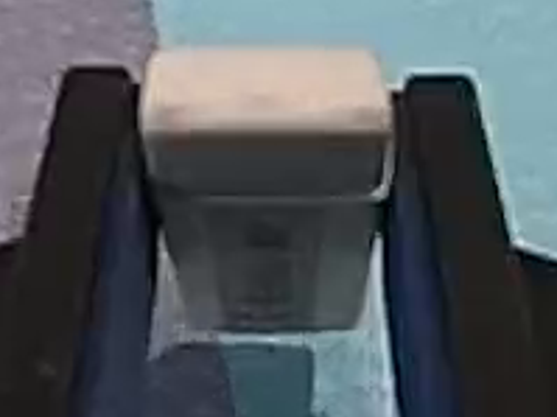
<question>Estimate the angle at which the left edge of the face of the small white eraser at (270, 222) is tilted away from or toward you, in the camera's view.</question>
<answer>toward me by 3°</answer>
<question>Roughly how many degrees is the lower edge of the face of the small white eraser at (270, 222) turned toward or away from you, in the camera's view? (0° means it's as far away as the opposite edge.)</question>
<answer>away from me by 58°</answer>
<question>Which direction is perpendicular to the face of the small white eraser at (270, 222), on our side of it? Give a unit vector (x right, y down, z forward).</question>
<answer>[0.03, 0.85, -0.53]</answer>
